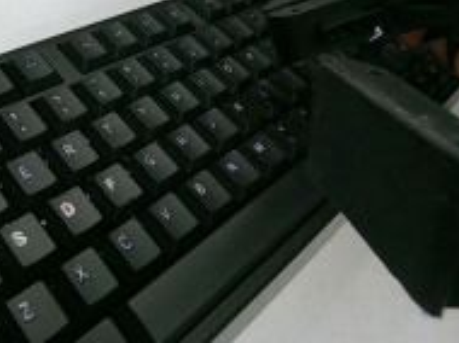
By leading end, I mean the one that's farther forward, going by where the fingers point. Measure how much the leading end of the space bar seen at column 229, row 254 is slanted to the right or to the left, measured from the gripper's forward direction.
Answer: 48° right.
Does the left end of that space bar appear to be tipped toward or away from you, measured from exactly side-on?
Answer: Toward.
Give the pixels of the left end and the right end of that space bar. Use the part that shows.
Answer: column 138, row 332 and column 316, row 177
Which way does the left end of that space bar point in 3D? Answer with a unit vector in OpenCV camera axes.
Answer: x=-0.59, y=0.42, z=-0.69
